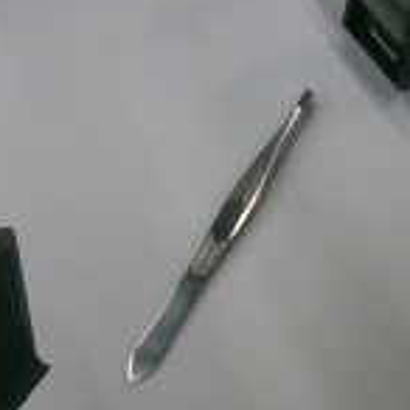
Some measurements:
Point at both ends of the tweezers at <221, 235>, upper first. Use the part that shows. <311, 91> and <131, 382>
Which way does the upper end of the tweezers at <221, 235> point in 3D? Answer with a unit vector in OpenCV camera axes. (0.53, -0.84, 0.14)
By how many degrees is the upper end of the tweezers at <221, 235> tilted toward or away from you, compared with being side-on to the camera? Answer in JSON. {"direction": "away", "degrees": 7}
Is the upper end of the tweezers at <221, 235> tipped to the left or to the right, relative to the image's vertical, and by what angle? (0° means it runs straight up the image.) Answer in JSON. {"direction": "right", "degrees": 32}
